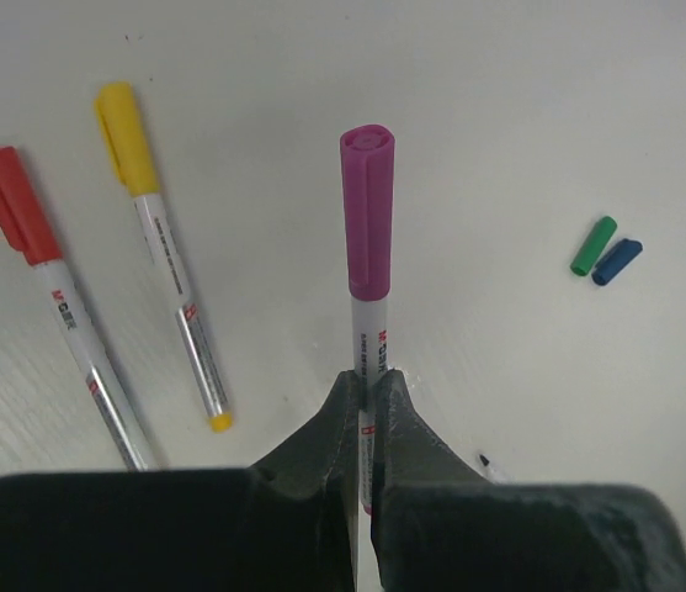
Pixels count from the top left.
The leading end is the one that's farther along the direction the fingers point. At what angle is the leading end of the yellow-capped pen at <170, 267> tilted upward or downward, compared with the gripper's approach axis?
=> 52° upward
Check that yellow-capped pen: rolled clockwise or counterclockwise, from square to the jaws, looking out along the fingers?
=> counterclockwise
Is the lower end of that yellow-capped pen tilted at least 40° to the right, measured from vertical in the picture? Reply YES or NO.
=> NO
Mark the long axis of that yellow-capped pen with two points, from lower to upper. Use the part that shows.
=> <227, 428> and <106, 83>
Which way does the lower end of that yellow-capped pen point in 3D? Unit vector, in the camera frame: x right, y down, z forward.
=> [0.28, 0.95, 0.12]
